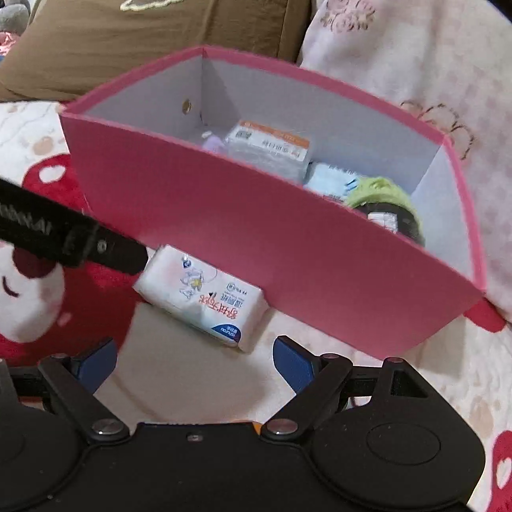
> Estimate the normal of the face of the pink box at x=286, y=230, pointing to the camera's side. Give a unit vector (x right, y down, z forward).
(-0.39, 0.69, -0.60)
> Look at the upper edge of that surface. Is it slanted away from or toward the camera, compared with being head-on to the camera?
Toward the camera
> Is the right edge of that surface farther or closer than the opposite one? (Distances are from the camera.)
Closer
